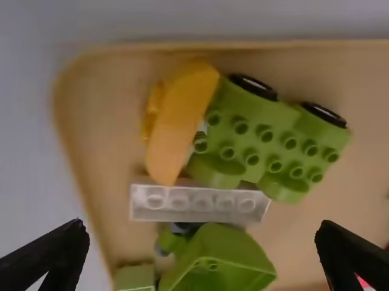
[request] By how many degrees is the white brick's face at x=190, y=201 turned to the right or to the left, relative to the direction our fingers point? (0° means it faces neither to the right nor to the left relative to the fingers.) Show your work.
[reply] Normal (right, down, forward): (0.15, 0.37, -0.92)
Fingers: (0.02, -0.43, 0.90)
Result: 10° to the right
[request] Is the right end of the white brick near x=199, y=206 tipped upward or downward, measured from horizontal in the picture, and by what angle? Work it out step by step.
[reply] Ends: right x=270, y=209; left x=128, y=202
Result: 3° downward
